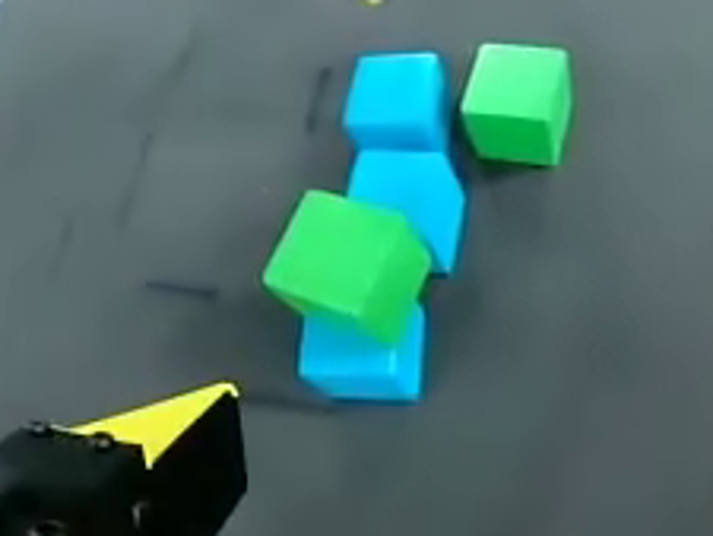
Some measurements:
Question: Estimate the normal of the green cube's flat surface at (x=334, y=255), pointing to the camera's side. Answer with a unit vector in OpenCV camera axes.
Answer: (-0.33, -0.38, -0.87)

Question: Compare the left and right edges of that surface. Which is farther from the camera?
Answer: the left edge

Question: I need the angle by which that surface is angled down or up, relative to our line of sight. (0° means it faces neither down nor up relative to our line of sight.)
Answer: 25 deg up

